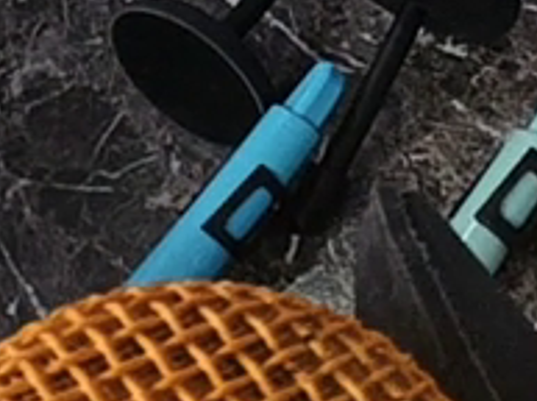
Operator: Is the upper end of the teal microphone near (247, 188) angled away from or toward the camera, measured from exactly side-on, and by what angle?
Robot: away by 7°
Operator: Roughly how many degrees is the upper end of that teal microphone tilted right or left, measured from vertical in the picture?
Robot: right by 40°
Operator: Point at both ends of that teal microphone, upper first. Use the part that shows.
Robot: (341, 71) and (149, 302)
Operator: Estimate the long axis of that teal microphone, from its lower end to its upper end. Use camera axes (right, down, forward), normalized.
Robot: [0.62, -0.78, 0.13]
